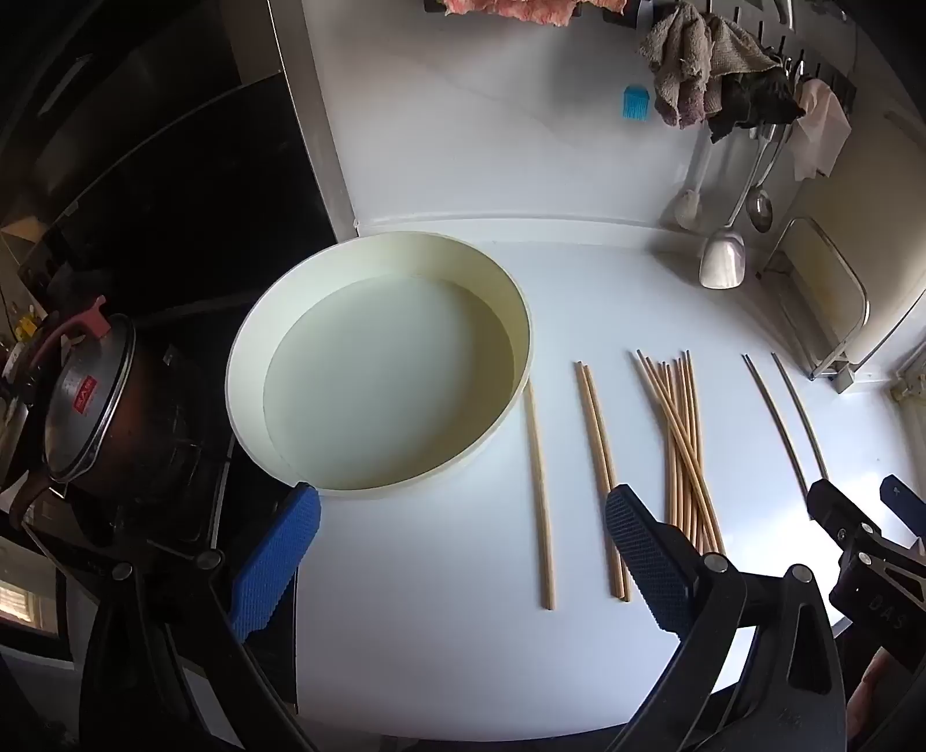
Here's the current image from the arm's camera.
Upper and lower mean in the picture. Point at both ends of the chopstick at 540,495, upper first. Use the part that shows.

527,379 and 549,610

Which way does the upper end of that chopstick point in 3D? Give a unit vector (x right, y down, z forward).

x=-0.03, y=-0.85, z=0.53

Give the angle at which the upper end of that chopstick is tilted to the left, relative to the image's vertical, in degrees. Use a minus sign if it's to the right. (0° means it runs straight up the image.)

6

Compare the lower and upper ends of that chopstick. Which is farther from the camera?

upper

